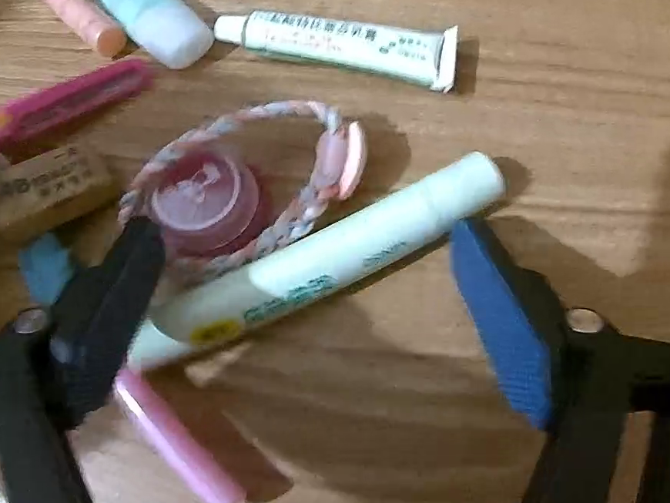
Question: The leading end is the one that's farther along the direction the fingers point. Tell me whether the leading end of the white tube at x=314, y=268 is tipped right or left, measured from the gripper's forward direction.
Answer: right

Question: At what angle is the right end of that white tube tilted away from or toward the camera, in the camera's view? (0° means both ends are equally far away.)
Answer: away from the camera by 4 degrees

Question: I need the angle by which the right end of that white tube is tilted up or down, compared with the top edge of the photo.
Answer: up by 26 degrees

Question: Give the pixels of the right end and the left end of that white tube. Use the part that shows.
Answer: x=498, y=168 and x=122, y=349

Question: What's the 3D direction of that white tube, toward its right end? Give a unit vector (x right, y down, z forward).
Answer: [0.89, -0.44, 0.11]

